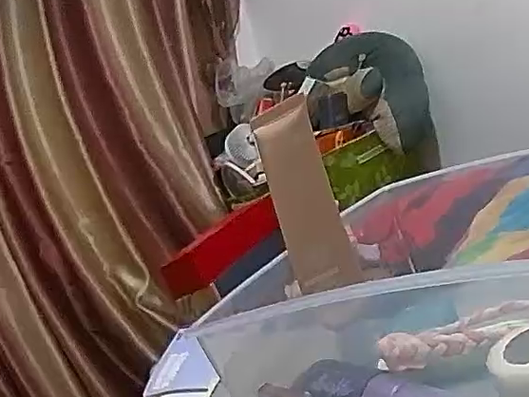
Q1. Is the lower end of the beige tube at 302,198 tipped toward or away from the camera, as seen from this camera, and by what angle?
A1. Away from the camera by 5 degrees

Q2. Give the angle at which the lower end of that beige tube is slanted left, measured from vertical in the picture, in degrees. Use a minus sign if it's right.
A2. -16

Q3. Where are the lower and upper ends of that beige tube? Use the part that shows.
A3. 332,293 and 278,102

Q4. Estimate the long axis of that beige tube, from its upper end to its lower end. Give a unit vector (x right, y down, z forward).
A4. (0.36, 0.93, 0.06)

